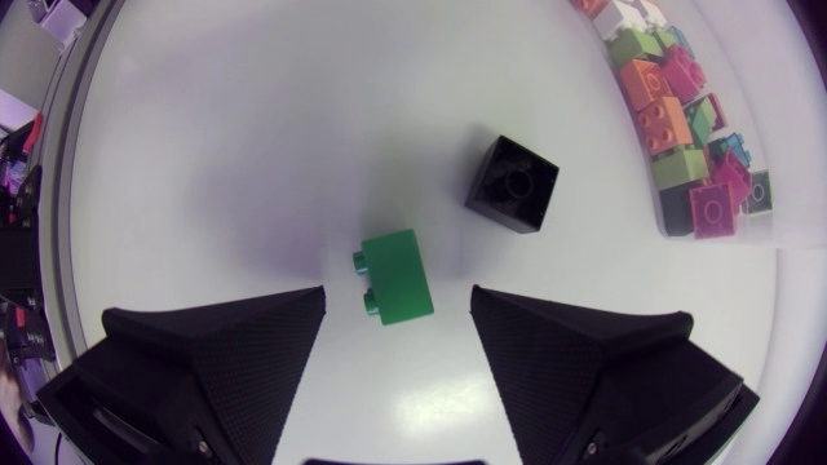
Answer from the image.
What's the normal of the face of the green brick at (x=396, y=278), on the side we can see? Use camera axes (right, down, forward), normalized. (0.08, -0.06, -1.00)
